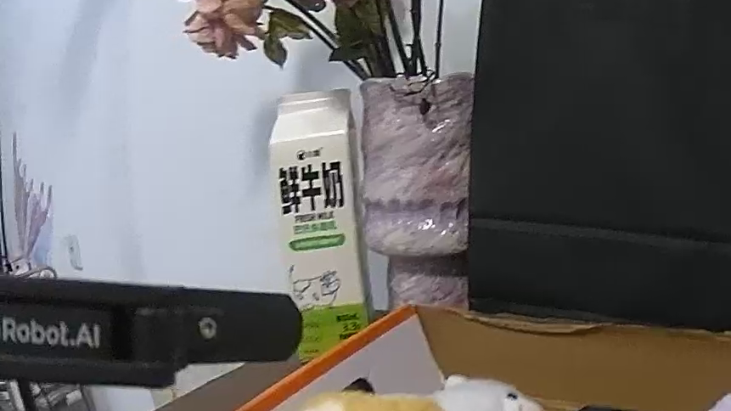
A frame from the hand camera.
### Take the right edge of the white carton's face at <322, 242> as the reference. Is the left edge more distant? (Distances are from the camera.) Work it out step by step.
Normal (right, down, forward): x=-0.10, y=0.14, z=-0.98
Result: Yes

